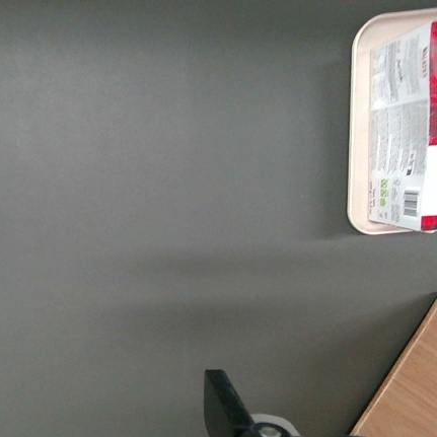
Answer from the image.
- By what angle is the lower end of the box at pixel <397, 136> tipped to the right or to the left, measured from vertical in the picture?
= right by 1 degree
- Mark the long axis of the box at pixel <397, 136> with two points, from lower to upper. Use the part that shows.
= <399, 231> and <397, 32>
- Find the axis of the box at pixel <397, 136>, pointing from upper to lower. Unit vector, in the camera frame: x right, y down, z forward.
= [0.08, 1.00, 0.06]
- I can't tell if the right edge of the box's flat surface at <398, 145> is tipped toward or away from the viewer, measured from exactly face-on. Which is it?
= toward
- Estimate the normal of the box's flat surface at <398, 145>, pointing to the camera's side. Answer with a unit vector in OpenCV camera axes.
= [-0.98, 0.08, -0.20]
